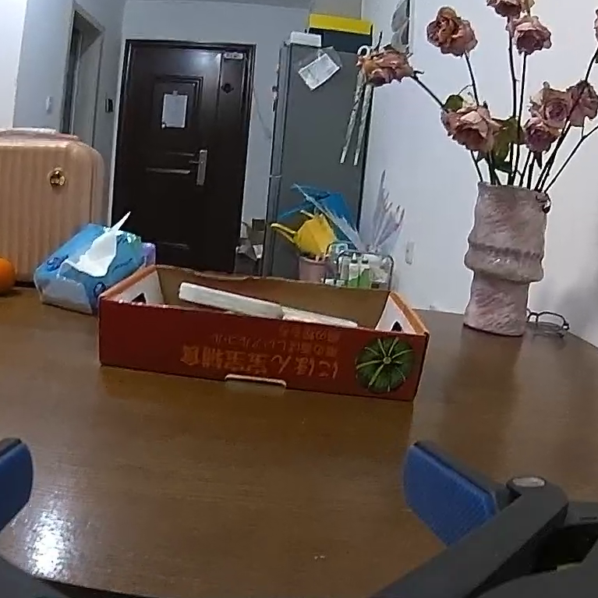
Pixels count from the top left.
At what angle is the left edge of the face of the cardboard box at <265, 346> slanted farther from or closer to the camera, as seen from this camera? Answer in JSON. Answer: {"direction": "farther", "degrees": 4}
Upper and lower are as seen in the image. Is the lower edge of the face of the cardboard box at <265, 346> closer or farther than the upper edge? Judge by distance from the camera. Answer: farther
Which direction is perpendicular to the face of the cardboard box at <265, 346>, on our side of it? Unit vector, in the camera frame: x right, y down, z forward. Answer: (0.00, 0.24, -0.97)
